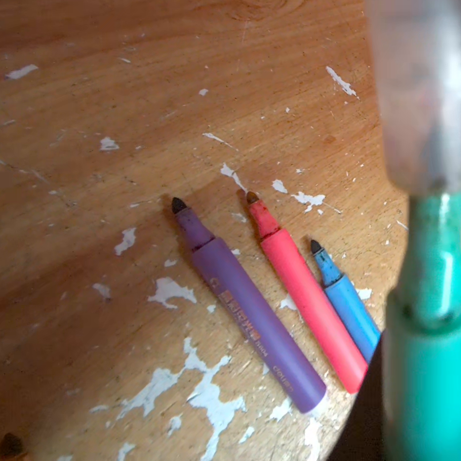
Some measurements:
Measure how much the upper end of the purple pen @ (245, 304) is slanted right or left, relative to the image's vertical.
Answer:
35° left
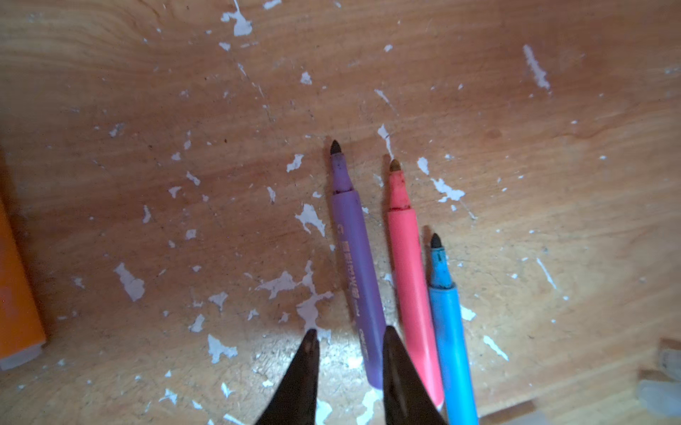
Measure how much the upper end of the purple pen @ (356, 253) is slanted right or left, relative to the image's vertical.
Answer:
12° left
